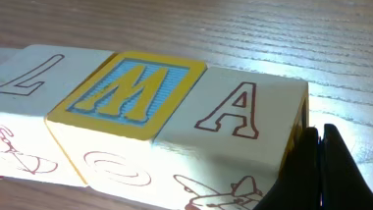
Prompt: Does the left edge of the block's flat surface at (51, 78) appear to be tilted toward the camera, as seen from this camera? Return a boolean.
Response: False

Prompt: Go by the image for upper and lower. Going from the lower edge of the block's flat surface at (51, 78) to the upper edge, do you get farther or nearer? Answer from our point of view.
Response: Farther.

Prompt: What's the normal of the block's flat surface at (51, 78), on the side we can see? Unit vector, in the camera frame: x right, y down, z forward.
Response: [-0.28, -0.70, -0.65]

